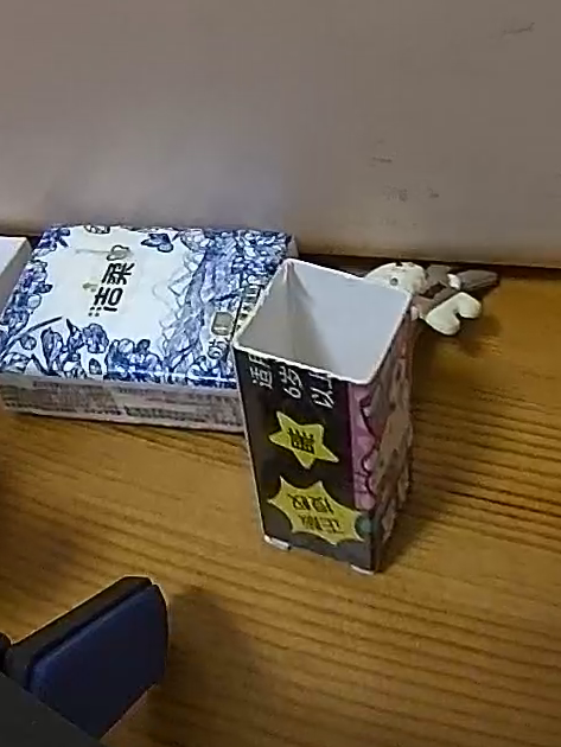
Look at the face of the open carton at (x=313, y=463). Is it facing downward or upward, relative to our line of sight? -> down
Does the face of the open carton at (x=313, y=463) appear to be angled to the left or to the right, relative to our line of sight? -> left
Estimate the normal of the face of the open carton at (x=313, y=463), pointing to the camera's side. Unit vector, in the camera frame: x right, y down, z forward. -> (-0.44, 0.64, -0.63)
